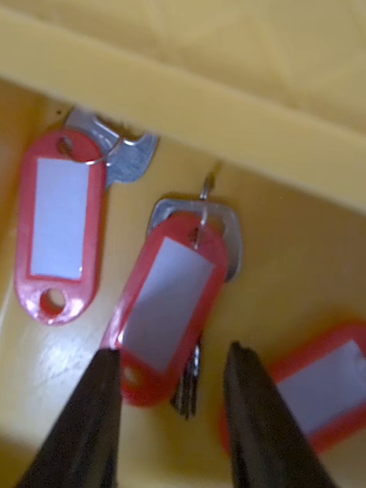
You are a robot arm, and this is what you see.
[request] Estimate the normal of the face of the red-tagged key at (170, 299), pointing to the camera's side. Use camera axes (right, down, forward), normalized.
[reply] x=-0.01, y=0.20, z=-0.98
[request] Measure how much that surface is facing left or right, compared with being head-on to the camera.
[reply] Left by 3°.
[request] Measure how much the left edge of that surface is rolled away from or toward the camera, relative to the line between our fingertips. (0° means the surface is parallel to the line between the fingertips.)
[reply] Away by 2°.
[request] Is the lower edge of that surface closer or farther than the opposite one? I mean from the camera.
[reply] Farther.
